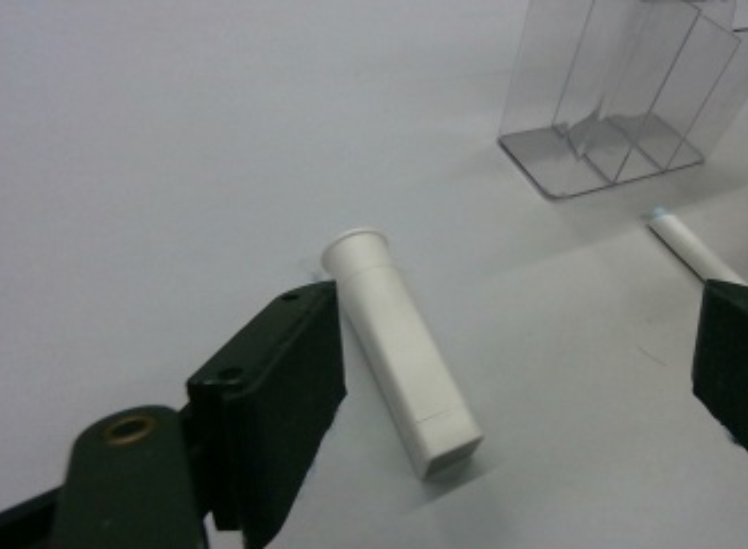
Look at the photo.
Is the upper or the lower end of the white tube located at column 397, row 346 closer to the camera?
The lower end

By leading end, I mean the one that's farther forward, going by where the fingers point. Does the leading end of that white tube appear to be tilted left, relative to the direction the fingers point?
Yes

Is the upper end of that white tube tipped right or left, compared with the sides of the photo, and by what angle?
25 deg left

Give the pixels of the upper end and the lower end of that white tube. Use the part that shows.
column 344, row 233 and column 451, row 462

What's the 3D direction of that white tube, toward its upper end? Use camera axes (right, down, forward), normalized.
x=-0.35, y=-0.75, z=0.56

